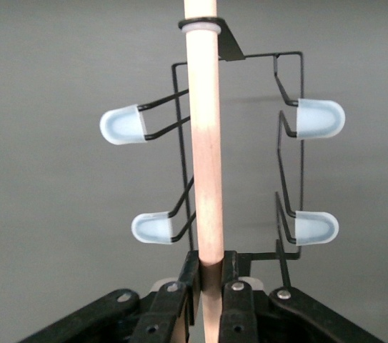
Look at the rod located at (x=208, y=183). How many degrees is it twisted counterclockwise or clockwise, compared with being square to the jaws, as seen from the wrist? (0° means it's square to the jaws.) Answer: 0 deg
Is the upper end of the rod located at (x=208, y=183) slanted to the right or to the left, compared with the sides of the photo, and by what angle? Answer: Left by 2 deg
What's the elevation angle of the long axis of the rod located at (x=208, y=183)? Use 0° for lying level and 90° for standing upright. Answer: 2 deg
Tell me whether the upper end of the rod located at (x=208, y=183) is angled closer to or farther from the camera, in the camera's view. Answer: Closer
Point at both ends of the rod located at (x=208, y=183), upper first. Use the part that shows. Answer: (x=203, y=28) and (x=213, y=342)
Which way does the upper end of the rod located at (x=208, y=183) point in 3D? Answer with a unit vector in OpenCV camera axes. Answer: x=-0.04, y=-0.98, z=-0.21
